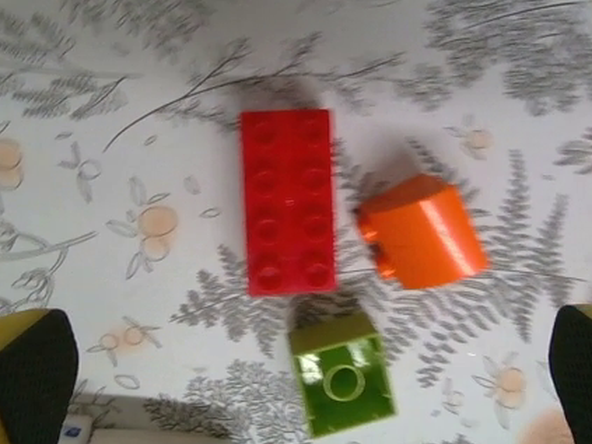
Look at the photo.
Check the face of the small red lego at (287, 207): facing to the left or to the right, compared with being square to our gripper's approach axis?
To the right.
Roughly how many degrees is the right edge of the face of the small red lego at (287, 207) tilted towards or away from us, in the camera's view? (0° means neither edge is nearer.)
7 degrees away from us.
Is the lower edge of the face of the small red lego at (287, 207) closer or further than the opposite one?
Further.
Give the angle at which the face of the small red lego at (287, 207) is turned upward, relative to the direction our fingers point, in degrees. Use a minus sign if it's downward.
23
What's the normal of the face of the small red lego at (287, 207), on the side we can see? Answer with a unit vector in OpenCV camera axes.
x=0.13, y=0.20, z=-0.97
